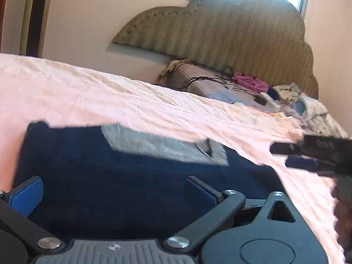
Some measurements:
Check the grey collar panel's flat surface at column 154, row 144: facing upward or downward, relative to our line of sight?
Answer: Upward.
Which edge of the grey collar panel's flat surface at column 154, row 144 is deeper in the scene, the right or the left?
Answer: The right edge.
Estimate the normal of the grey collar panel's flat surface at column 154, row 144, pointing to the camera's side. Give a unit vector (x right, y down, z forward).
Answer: x=0.38, y=-0.84, z=-0.39
